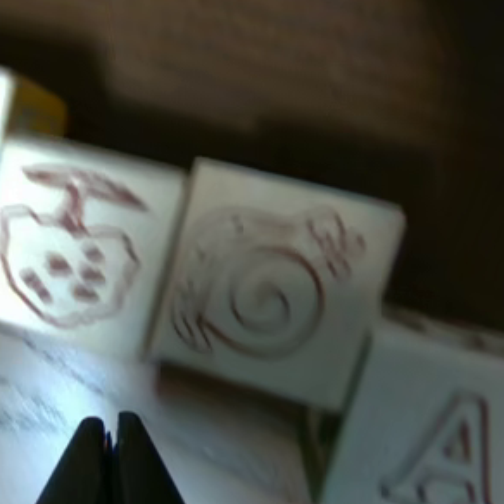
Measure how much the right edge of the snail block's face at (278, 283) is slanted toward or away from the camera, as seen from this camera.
4 degrees away
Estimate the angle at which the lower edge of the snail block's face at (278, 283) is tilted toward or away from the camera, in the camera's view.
7 degrees away
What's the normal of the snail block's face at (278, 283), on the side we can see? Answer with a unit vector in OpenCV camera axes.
(0.02, 0.07, -1.00)
